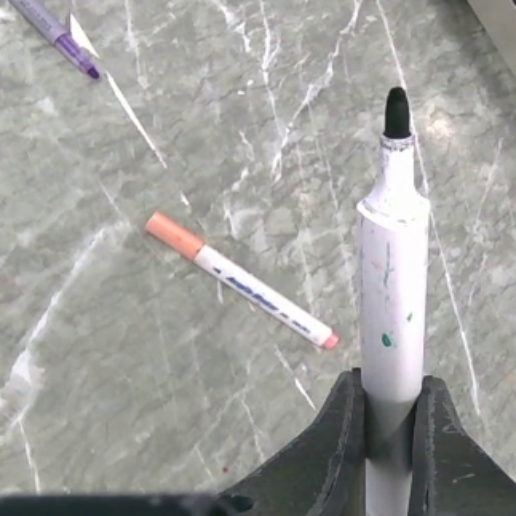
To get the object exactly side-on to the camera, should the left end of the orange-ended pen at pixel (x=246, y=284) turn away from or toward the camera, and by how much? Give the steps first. Ends: left (x=149, y=219); right (x=335, y=345)
Axis, right to left (right, down, forward): x=-0.81, y=-0.58, z=-0.06
Result: turn it away from the camera by 4 deg
